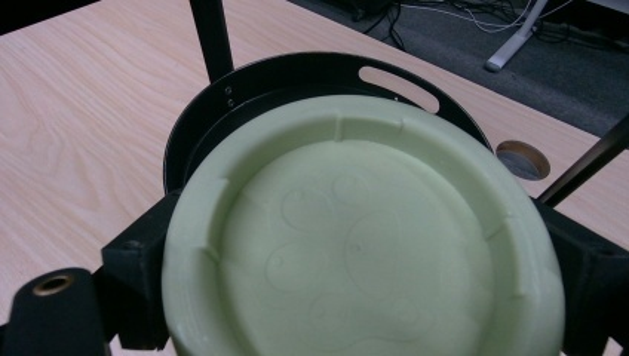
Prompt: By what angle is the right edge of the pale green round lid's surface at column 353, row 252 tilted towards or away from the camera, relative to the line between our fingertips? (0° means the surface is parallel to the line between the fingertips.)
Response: away from the camera by 1 deg

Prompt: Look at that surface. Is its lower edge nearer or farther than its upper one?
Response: nearer

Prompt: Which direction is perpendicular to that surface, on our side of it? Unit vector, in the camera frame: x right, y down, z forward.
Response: x=0.02, y=-0.41, z=-0.91

